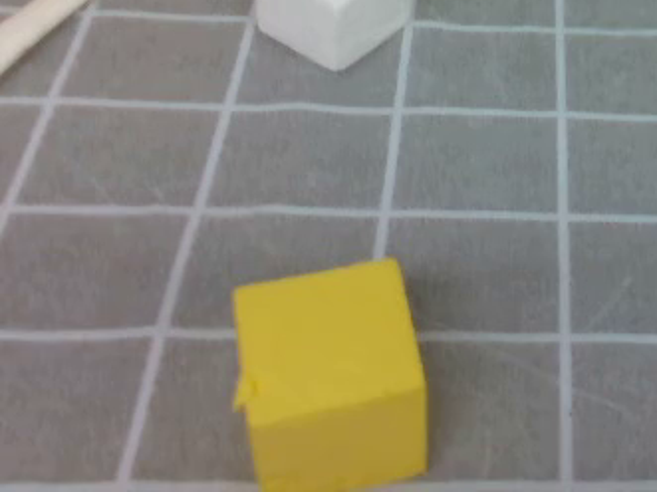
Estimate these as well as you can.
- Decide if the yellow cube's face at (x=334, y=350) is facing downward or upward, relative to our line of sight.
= Upward.
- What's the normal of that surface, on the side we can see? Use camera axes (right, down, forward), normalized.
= (-0.06, -0.62, -0.78)
